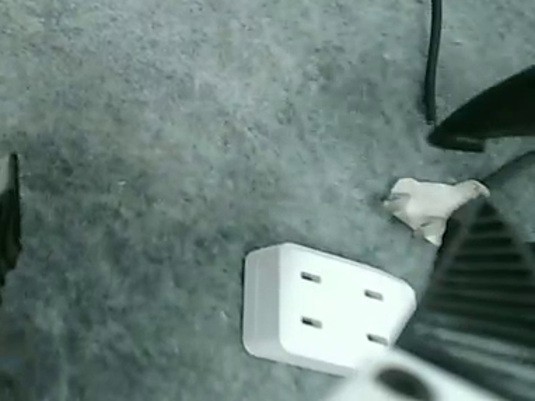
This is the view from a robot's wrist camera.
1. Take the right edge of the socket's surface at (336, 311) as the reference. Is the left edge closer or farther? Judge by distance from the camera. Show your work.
Normal (right, down, forward): x=0.58, y=-0.25, z=-0.77
Result: closer
